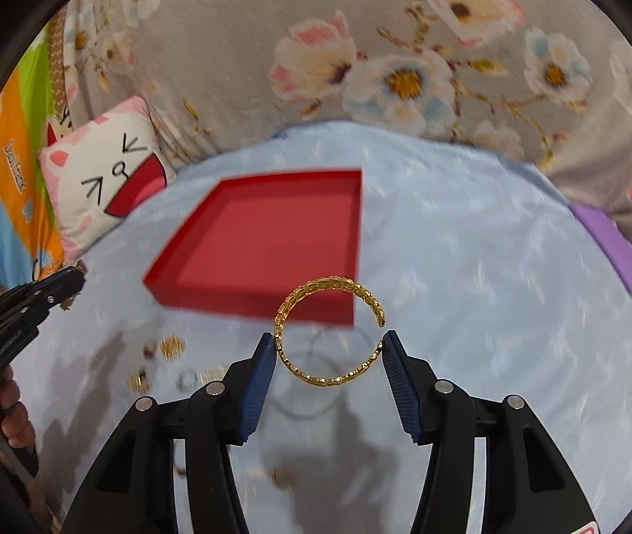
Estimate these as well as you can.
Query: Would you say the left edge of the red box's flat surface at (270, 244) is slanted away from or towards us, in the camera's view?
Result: away from us
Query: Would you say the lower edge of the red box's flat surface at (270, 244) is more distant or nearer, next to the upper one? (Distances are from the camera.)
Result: nearer
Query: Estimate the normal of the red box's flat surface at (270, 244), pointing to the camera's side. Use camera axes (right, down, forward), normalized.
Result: [-0.13, -0.68, -0.72]
